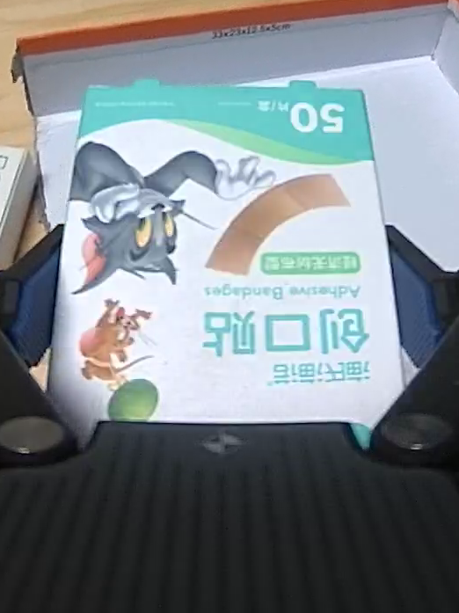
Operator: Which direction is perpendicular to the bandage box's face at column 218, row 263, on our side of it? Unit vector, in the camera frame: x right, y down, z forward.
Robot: (0.00, -0.30, -0.95)
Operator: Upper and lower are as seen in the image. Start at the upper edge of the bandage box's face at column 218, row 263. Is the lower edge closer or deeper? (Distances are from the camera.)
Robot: closer
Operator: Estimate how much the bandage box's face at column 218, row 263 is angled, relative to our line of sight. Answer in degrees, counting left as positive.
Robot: 1
